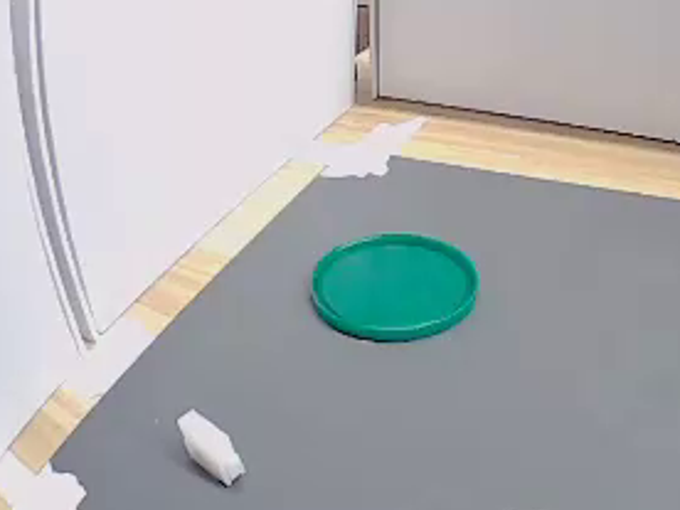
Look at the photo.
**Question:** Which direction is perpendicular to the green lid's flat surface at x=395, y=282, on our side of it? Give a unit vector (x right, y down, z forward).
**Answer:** [-0.09, -0.82, -0.56]

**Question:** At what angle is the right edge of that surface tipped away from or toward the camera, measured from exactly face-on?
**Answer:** toward by 5°

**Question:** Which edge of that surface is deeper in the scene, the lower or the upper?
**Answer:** upper

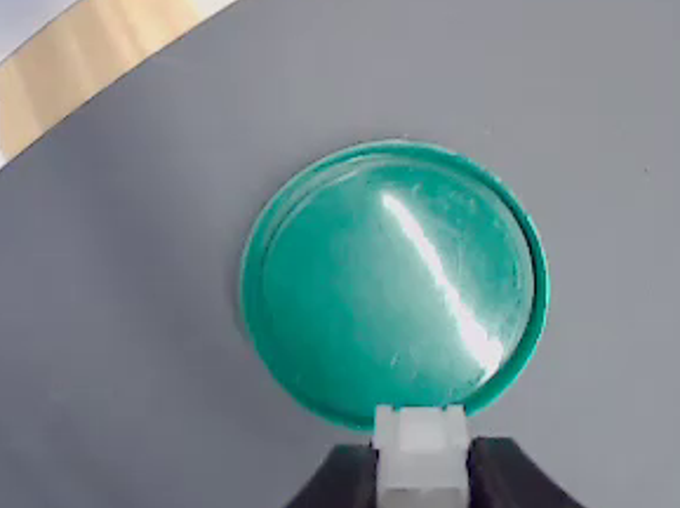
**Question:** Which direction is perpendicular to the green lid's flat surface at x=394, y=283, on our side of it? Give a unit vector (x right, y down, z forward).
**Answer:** [0.00, 0.04, -1.00]

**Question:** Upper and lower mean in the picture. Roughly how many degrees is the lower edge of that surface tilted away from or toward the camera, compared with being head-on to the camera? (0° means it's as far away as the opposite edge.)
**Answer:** away by 5°

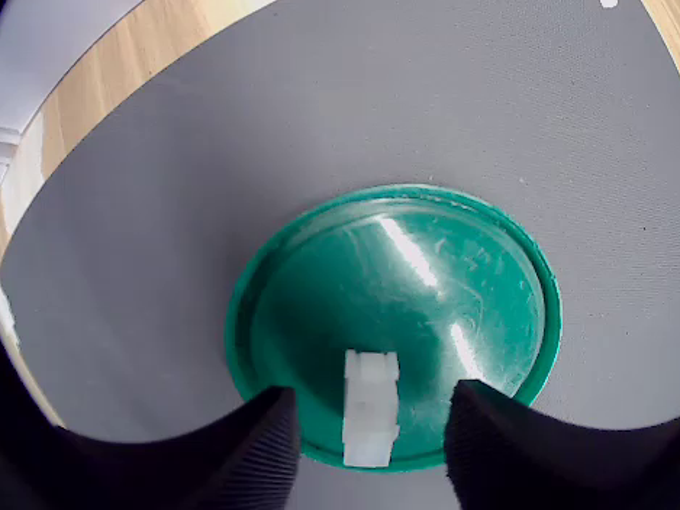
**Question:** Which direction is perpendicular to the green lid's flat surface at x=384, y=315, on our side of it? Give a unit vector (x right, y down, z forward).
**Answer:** [-0.05, 0.14, -0.99]

